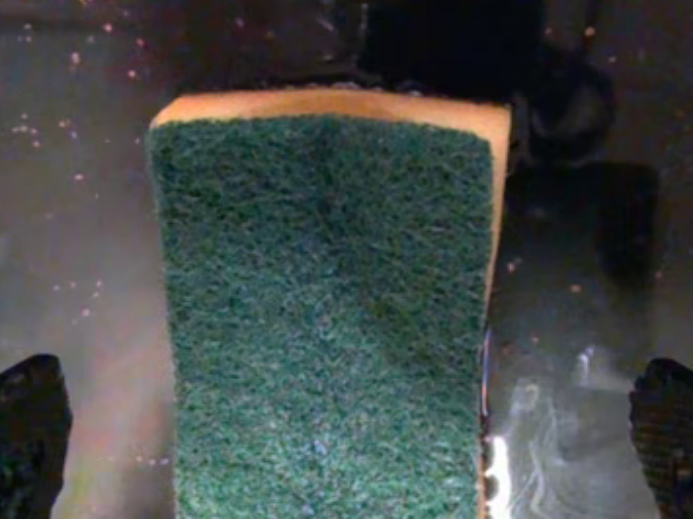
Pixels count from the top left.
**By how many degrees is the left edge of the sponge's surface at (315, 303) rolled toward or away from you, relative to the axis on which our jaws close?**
6° away.

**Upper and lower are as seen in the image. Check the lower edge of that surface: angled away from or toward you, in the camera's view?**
Away.

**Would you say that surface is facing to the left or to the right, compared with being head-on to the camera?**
Left.

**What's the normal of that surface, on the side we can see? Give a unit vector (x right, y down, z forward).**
[-0.10, 0.33, -0.94]

